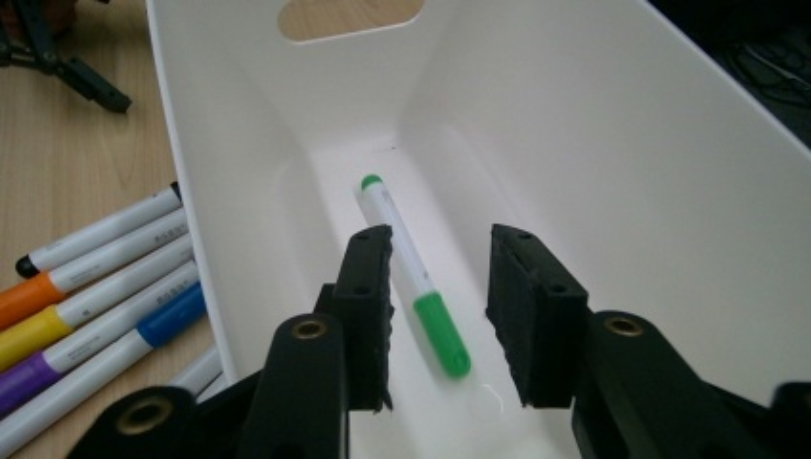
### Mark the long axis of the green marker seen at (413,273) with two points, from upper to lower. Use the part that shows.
(367,176) and (461,376)

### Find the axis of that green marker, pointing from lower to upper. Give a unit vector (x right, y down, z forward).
(-0.39, -0.79, 0.47)

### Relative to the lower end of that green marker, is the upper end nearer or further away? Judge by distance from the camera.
Further away

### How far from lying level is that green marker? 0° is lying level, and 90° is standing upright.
4 degrees

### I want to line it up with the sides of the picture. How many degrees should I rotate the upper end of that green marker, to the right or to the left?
Turn it 25 degrees right

